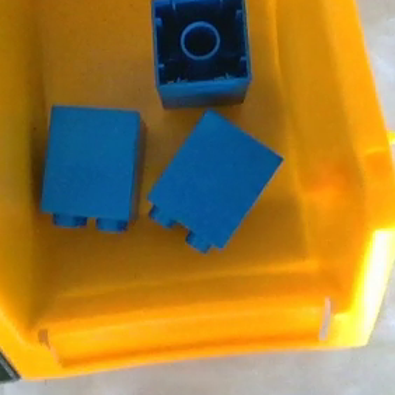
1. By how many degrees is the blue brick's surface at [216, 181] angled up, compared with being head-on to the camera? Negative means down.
4
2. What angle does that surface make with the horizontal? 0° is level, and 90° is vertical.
2 deg
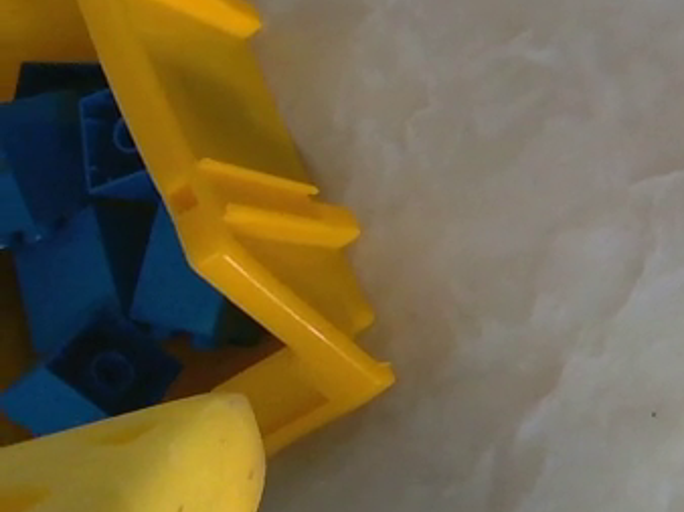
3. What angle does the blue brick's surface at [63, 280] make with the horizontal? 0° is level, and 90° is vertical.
2 deg
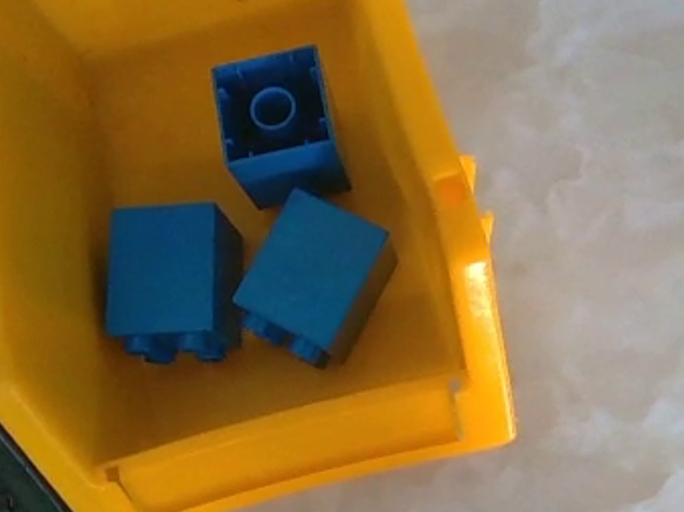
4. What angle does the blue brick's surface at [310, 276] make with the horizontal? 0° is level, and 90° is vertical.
1 deg
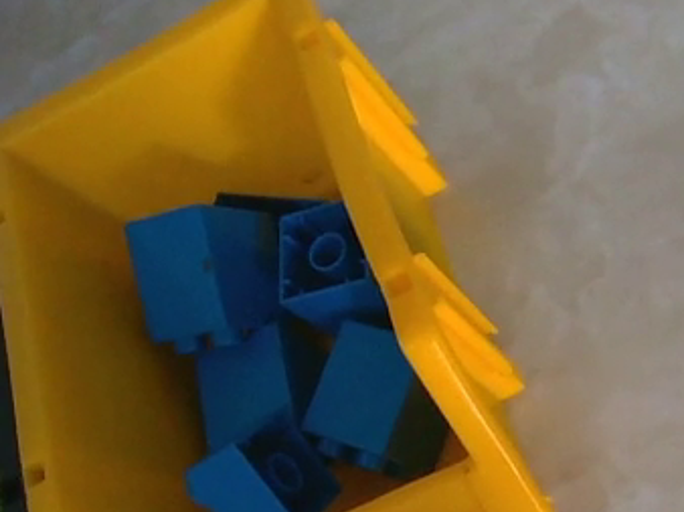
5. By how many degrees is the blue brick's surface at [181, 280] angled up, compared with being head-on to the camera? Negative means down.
1
